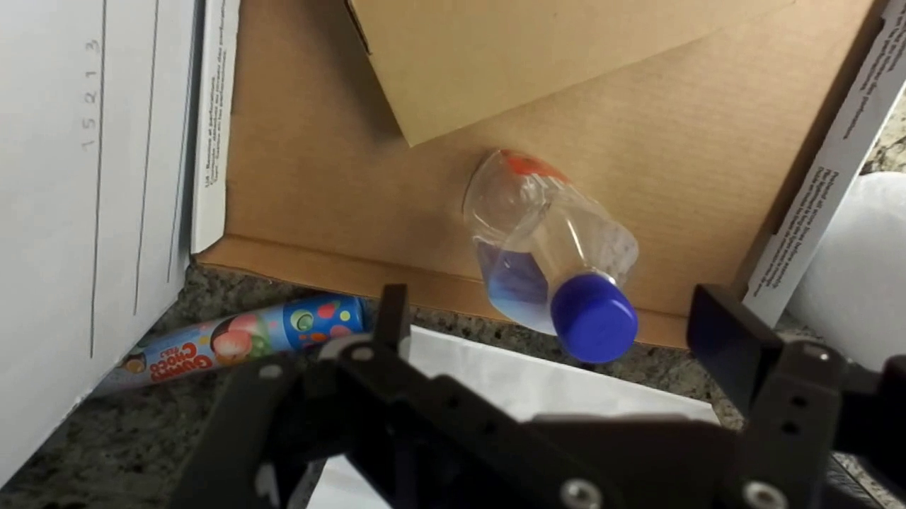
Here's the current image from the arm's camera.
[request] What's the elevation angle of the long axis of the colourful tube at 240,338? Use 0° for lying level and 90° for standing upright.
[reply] 1°.
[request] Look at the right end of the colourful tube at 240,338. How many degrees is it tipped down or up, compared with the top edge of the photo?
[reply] Up by 15°.
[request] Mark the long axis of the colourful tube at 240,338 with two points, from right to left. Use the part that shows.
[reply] 362,305 and 91,379
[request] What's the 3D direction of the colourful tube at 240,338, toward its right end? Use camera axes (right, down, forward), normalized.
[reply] (0.96, -0.27, -0.02)
